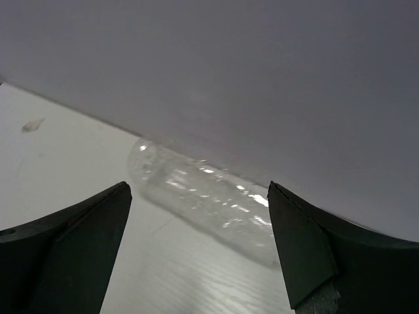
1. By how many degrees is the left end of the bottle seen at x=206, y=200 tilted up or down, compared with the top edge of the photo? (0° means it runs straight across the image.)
Up by 31°
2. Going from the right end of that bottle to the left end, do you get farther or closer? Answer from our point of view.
Farther
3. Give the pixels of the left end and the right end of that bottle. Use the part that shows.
x=129, y=153 and x=287, y=248
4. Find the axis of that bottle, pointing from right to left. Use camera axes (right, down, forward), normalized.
[-0.81, -0.41, 0.43]
